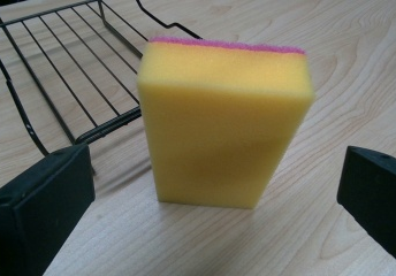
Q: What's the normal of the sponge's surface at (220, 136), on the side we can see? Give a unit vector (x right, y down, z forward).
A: (-0.05, 0.78, -0.63)
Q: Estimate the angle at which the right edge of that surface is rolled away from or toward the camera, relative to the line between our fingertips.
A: Toward by 4°.
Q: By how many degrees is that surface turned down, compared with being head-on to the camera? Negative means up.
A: 51
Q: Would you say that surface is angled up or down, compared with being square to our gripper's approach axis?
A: Down.
